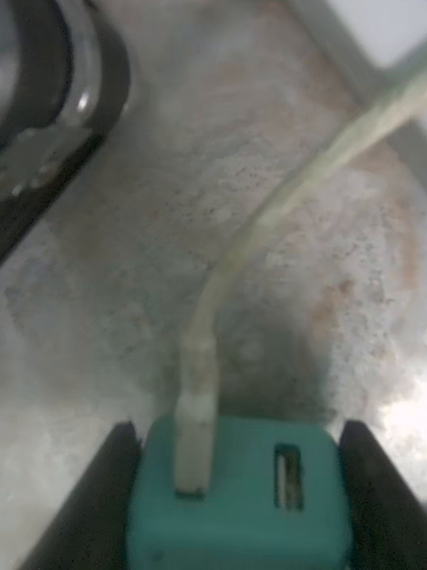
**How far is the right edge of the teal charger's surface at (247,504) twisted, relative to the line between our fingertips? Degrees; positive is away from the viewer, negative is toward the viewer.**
5

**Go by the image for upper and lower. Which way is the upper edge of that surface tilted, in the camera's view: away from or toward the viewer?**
away

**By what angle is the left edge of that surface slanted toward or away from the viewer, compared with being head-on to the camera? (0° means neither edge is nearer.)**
6° toward

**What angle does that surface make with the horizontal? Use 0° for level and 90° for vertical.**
74°

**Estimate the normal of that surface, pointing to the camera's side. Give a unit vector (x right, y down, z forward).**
[0.05, -0.77, -0.63]

